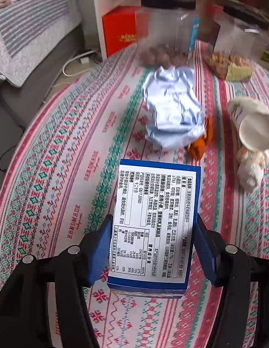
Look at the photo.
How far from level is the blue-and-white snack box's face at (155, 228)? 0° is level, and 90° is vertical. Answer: 10°
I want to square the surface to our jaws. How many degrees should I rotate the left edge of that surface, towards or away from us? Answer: turn it 1° away from us
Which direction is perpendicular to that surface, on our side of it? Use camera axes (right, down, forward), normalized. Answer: [-0.08, -0.23, -0.97]
